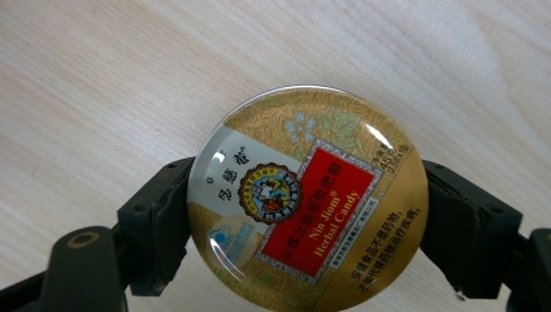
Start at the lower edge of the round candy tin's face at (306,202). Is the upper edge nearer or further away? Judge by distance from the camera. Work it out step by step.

Normal (right, down, forward): x=-0.02, y=0.19, z=-0.98
Result: Nearer

